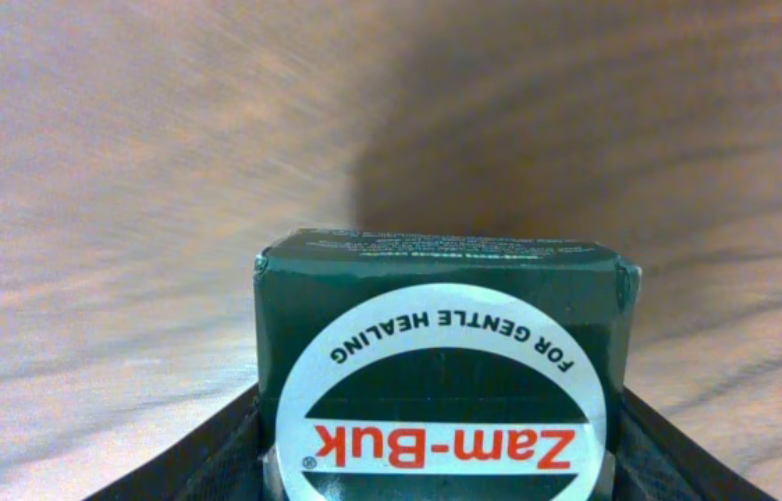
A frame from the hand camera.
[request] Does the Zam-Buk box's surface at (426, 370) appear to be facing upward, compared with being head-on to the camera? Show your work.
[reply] Normal (right, down, forward): x=-0.07, y=0.16, z=-0.98
Result: No.
